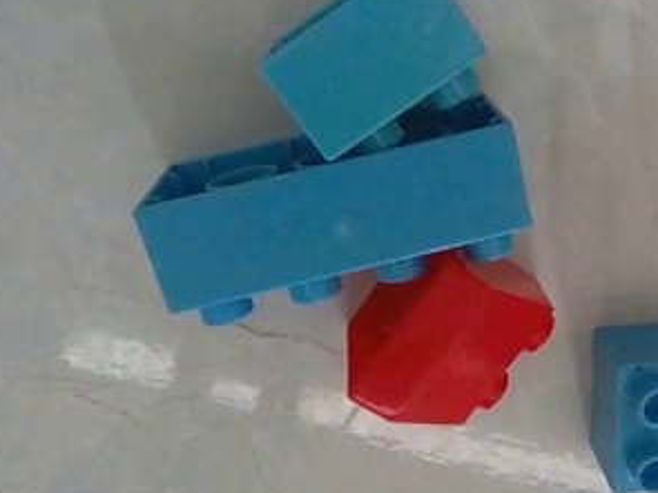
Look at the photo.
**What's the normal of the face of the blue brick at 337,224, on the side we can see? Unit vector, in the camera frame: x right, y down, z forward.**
(-0.03, 0.30, -0.95)

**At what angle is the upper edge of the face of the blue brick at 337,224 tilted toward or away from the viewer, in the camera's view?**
toward by 16 degrees

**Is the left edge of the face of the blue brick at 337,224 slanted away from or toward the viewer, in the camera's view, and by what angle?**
away by 1 degree

